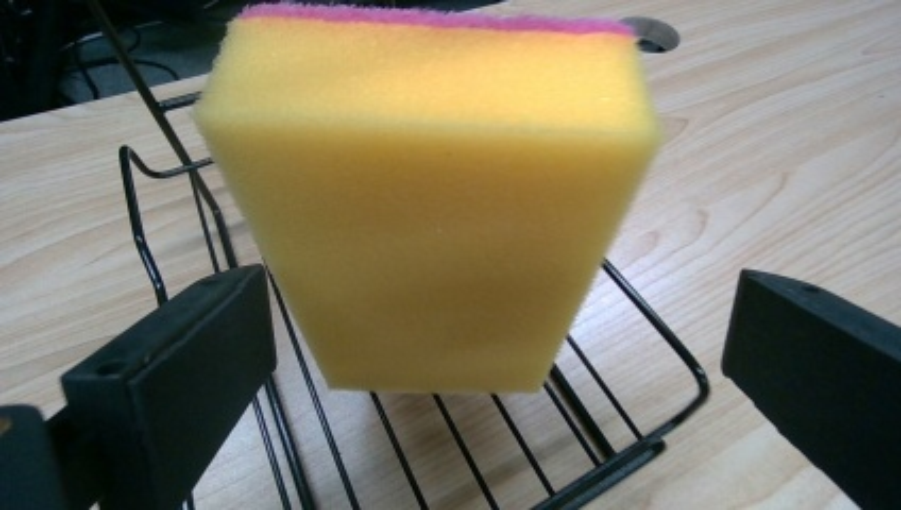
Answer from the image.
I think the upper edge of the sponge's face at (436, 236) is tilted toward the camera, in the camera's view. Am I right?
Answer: Yes
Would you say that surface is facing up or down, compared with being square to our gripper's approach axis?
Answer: Down
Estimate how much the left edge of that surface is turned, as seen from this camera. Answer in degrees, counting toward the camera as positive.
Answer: -2
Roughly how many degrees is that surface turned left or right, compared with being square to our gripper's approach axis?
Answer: 0°
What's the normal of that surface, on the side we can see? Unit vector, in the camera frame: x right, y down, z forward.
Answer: x=0.00, y=0.79, z=-0.61
